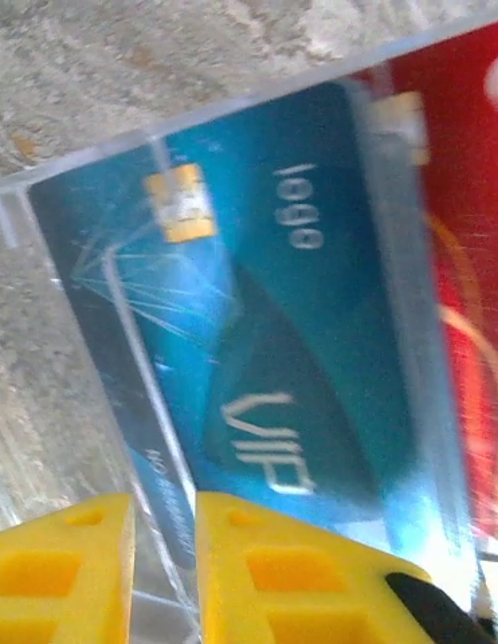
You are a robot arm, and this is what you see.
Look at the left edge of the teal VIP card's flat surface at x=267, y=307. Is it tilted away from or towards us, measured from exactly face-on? Away
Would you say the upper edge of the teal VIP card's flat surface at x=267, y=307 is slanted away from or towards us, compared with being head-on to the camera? Towards
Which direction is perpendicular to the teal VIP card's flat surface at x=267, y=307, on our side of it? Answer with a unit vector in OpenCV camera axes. x=-0.26, y=0.40, z=-0.88
